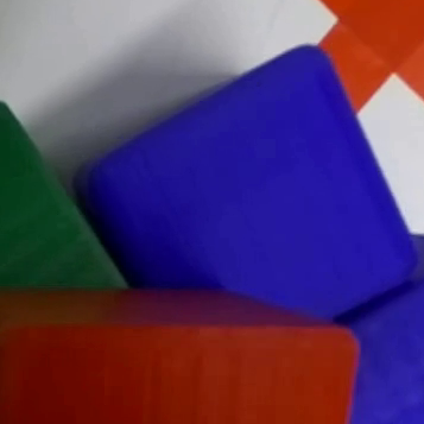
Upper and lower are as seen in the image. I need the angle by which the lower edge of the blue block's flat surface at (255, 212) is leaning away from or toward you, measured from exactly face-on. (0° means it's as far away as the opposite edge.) 2° away
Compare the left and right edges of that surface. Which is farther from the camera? right
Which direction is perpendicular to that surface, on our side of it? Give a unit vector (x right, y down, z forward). (0.24, 0.03, -0.97)
